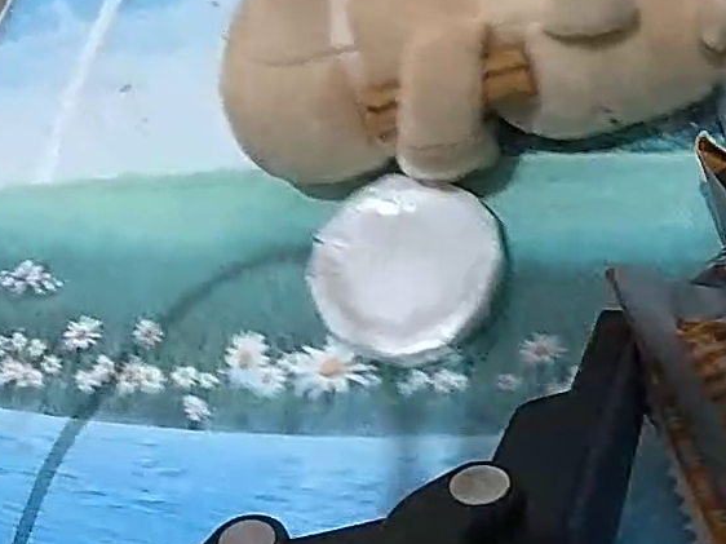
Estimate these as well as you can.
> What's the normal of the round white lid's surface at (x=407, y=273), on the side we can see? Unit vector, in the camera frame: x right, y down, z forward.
(-0.32, -0.41, -0.86)
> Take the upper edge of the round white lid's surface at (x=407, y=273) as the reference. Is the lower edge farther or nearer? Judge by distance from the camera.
Nearer
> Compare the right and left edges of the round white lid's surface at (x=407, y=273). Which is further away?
Left
